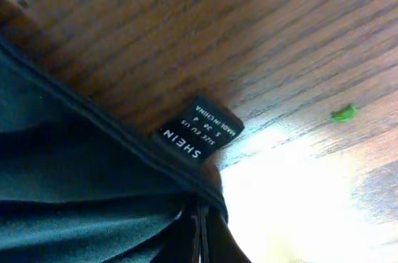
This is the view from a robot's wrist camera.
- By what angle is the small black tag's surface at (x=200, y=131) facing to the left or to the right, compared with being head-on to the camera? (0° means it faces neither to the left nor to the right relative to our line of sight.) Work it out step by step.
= Normal (right, down, forward): x=0.01, y=0.50, z=-0.87
Result: 1 degree right.
